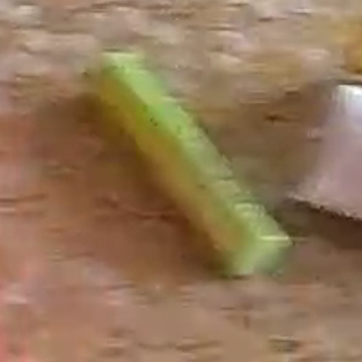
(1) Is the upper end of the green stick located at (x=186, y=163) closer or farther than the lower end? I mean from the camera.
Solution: farther
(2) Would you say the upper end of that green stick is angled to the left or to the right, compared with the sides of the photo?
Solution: to the left
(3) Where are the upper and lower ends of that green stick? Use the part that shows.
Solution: (x=103, y=58) and (x=270, y=268)
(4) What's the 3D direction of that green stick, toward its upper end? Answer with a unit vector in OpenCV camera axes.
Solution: x=-0.56, y=-0.72, z=0.42
